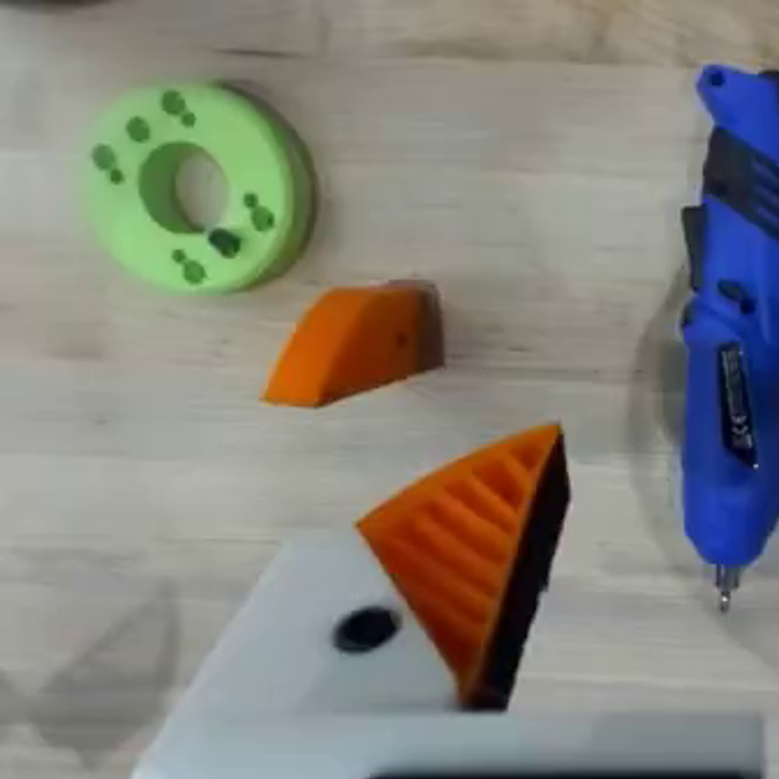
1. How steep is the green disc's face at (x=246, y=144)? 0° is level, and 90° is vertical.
0 degrees
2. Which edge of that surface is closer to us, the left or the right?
right
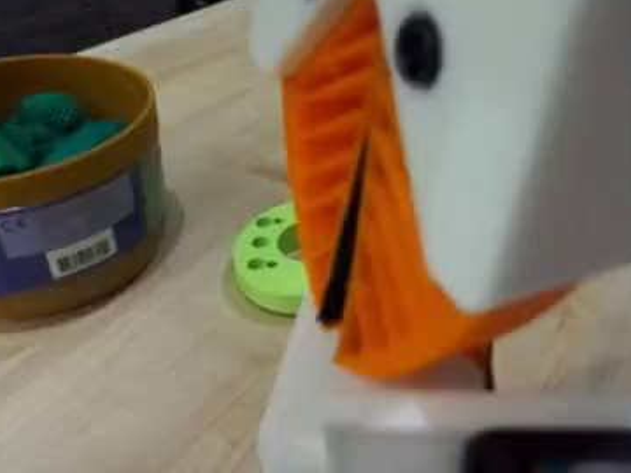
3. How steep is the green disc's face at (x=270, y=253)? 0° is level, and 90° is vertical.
1 degree
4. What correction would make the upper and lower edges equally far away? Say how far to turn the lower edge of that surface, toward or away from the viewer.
turn it away from the viewer by 48 degrees
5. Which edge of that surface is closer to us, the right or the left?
right
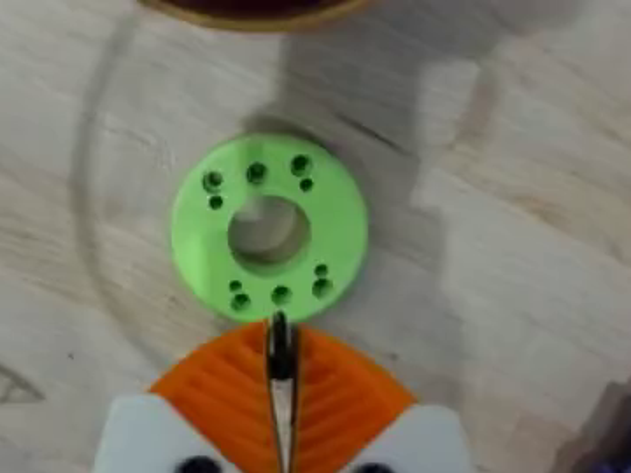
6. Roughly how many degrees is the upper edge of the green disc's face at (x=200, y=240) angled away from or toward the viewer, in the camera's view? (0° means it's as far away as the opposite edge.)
toward by 17 degrees
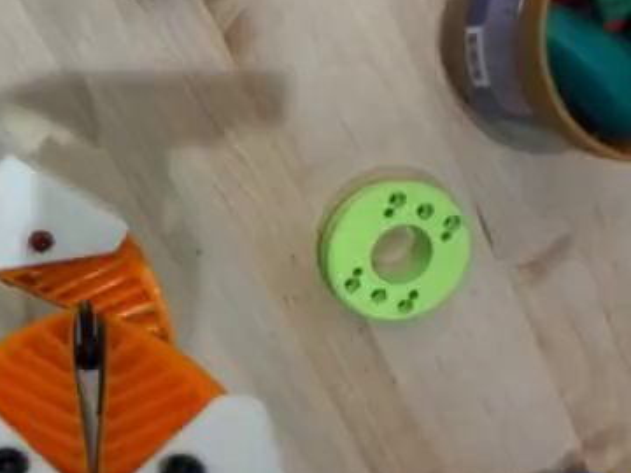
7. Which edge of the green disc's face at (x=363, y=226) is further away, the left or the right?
right
